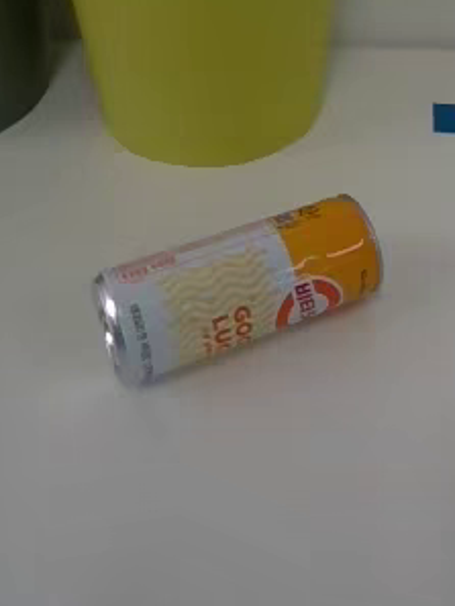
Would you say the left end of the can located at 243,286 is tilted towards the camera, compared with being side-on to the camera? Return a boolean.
True

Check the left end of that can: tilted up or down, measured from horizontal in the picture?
Down.

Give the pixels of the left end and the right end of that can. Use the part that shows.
106,338 and 375,235

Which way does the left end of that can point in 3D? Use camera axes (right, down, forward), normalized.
(-0.91, 0.34, -0.23)

